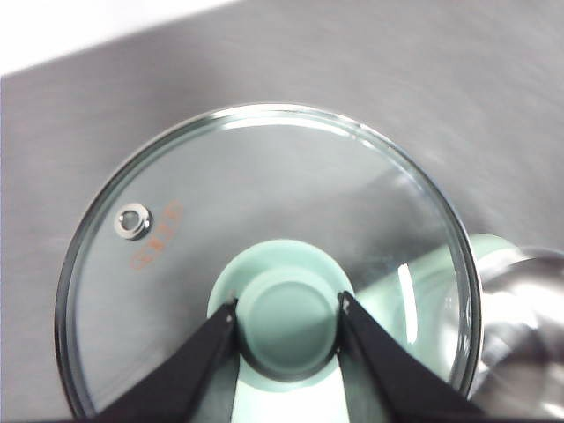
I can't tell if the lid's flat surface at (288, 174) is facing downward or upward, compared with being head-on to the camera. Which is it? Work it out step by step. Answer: Normal (right, down, forward): (0.08, -0.07, -0.99)
Result: up
